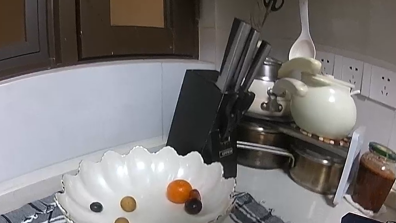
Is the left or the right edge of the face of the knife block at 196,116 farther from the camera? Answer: Left
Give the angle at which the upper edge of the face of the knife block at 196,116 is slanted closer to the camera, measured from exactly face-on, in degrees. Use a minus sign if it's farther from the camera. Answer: 10
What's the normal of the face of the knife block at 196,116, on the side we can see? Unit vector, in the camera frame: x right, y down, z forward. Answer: [-0.71, 0.11, -0.69]
